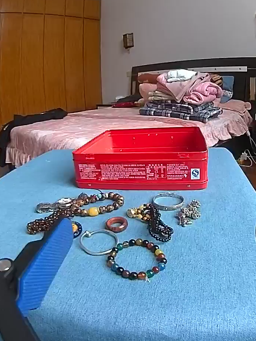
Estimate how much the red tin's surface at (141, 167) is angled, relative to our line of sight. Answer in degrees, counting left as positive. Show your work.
Normal (right, down, forward): x=-0.23, y=0.34, z=-0.91
Result: 11
